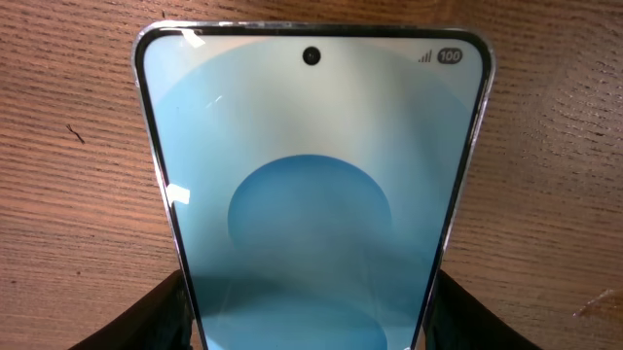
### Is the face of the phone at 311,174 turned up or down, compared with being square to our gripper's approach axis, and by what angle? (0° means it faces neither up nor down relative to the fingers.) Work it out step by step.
Normal (right, down, forward): (-0.01, 0.43, -0.90)
Fingers: (0.01, -0.44, 0.90)
Result: 0°

